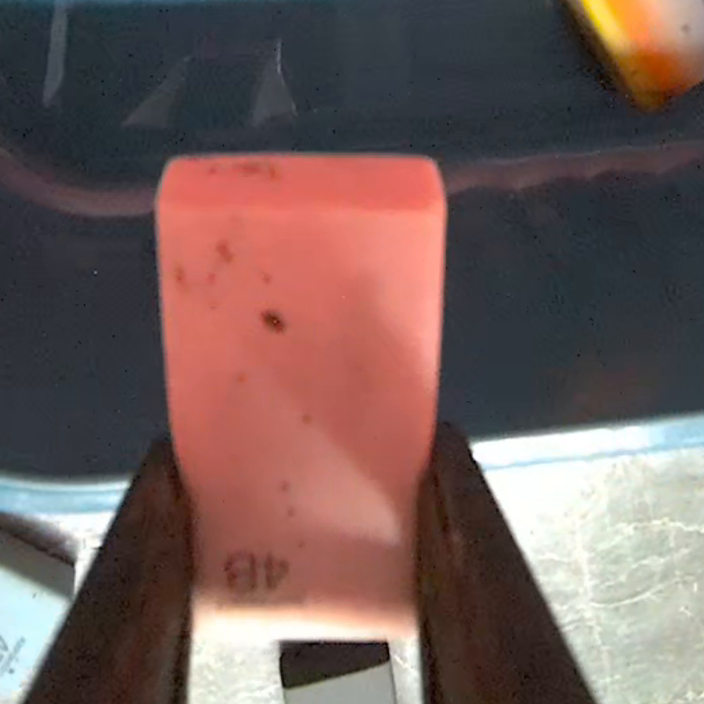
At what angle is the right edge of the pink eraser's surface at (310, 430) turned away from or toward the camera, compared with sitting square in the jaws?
1 degree toward the camera
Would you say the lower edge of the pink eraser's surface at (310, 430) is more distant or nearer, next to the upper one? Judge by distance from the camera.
more distant
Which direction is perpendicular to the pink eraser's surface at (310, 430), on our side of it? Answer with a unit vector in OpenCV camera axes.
x=0.02, y=0.58, z=-0.81
